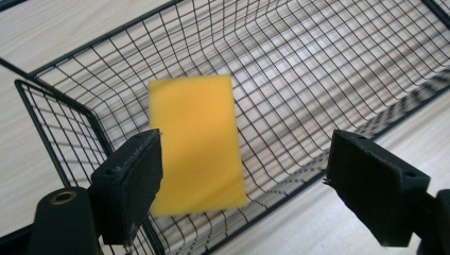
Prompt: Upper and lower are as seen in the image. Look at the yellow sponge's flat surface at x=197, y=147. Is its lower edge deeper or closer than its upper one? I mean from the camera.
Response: closer

